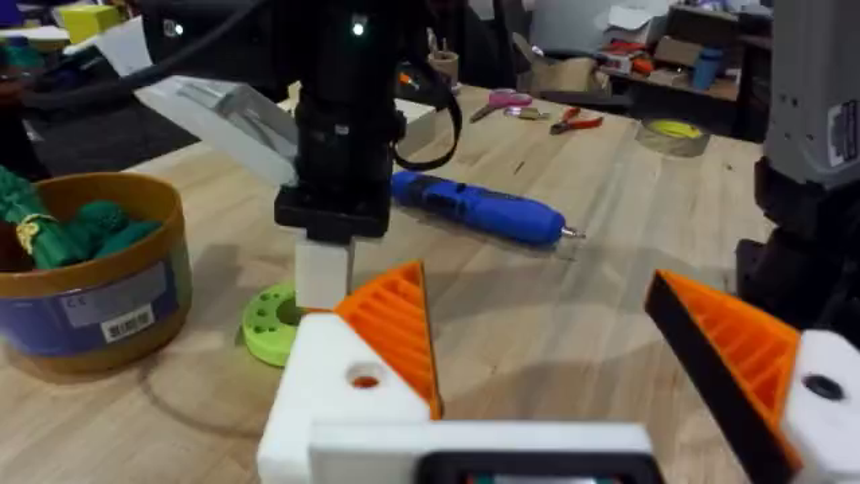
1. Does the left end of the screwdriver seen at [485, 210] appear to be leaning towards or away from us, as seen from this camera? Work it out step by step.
Ends: left [391, 181]; right [582, 240]
Axis, right to left (right, down, forward): (-0.86, -0.31, 0.40)
Result: Away.
